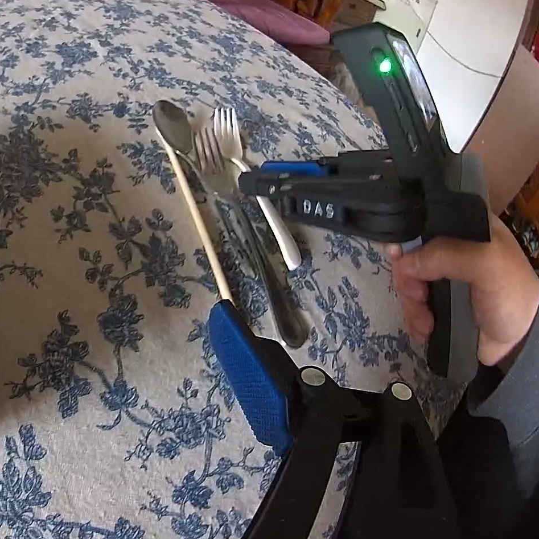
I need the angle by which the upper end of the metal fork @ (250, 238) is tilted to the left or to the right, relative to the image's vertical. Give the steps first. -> Ends: upper (194, 132); lower (296, 348)
Result: 25 degrees to the left
